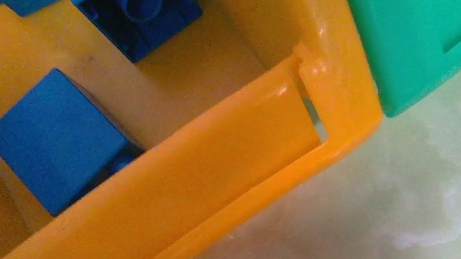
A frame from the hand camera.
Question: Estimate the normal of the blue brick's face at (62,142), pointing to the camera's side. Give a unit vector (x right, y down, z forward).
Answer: [-0.23, -0.35, -0.91]

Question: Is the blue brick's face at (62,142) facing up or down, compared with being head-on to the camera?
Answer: up

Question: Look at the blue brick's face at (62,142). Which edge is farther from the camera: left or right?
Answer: the left edge

